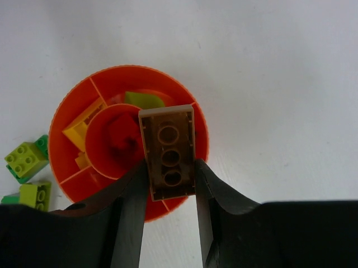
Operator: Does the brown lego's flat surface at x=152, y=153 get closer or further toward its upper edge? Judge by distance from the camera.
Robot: closer
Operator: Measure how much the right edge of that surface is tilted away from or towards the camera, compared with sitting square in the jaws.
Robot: away by 6°
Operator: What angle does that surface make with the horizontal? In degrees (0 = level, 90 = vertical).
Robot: 29°
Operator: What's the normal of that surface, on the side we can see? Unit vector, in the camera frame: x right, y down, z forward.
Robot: x=0.10, y=0.39, z=-0.91
